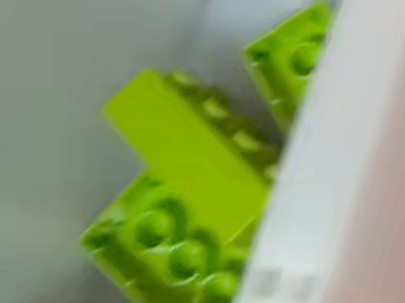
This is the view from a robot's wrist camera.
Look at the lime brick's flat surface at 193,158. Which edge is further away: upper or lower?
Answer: The upper edge
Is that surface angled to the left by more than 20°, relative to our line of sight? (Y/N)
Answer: Y
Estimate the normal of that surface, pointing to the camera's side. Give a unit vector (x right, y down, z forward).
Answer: [-0.57, -0.22, -0.80]
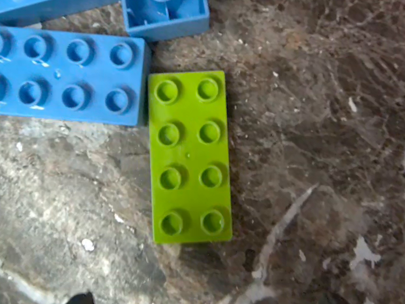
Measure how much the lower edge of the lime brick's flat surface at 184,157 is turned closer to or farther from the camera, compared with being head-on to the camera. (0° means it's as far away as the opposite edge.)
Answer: Farther from the camera by 2°
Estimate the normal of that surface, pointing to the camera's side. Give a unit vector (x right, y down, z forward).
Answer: [0.03, 0.02, -1.00]
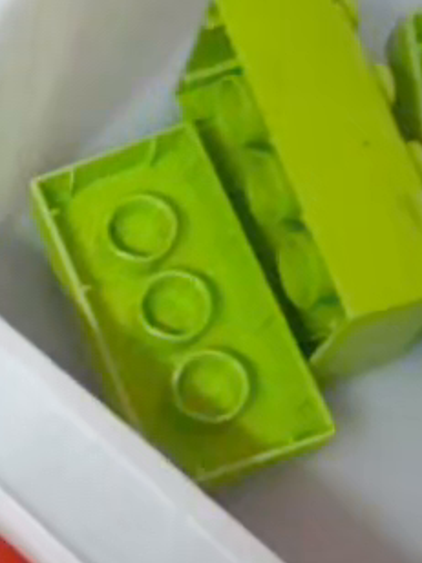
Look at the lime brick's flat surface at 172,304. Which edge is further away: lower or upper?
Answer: The upper edge
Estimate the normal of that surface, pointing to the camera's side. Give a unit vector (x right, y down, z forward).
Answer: [0.07, -0.40, -0.91]
